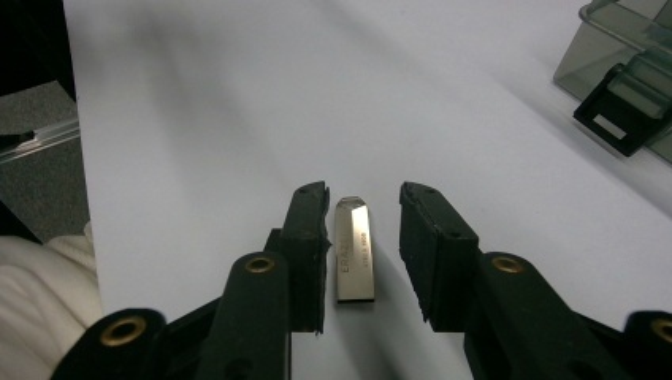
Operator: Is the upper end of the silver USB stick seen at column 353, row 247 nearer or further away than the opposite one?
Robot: Further away
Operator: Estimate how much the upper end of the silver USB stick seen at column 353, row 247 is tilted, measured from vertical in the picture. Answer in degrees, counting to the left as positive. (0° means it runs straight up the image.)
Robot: 3
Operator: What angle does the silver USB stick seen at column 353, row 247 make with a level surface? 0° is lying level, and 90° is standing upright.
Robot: 1°
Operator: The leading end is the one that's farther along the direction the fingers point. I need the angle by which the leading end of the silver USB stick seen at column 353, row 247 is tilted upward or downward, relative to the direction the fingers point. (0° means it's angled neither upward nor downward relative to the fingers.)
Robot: 39° up
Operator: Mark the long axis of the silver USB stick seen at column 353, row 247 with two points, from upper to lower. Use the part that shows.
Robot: column 351, row 196 and column 356, row 301
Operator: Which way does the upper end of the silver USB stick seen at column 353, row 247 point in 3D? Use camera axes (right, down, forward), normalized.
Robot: (-0.01, -0.84, 0.55)
